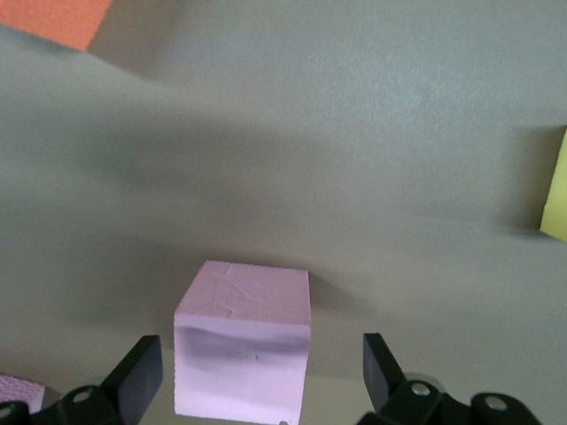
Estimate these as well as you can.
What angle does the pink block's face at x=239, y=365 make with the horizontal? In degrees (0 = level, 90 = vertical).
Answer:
2°.
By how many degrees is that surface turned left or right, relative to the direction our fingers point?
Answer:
2° left.
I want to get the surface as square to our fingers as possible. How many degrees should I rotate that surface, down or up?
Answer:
Turn it 7° up.
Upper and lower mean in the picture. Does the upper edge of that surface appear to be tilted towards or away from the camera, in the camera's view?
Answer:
Towards.
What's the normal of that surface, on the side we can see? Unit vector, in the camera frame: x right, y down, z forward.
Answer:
[-0.03, 0.23, -0.97]
